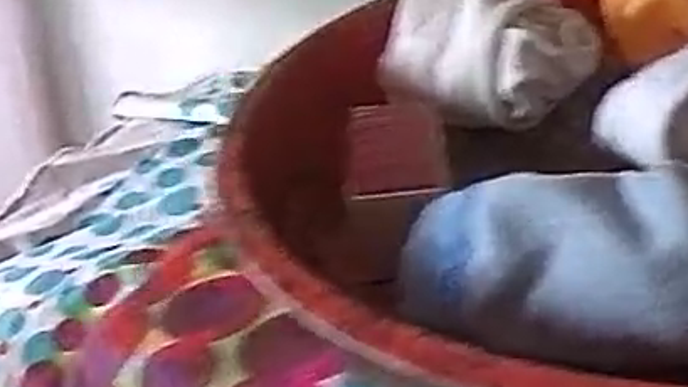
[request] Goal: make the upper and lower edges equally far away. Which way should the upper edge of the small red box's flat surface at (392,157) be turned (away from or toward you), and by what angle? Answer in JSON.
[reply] {"turn": "toward", "degrees": 63}
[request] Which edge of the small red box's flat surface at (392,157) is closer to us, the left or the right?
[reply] Right
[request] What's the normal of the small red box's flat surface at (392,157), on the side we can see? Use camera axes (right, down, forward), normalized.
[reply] x=-0.14, y=-0.87, z=-0.48
